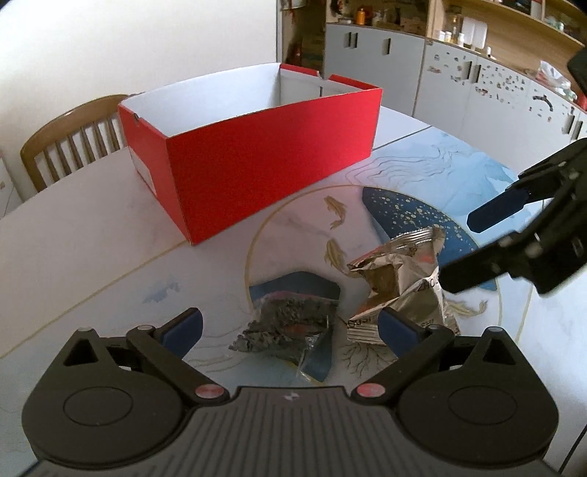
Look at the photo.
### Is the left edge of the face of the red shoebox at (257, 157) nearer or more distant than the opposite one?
nearer

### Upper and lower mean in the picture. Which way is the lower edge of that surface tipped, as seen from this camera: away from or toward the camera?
away

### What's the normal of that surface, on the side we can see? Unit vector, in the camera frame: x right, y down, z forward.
x=0.66, y=0.57, z=-0.49

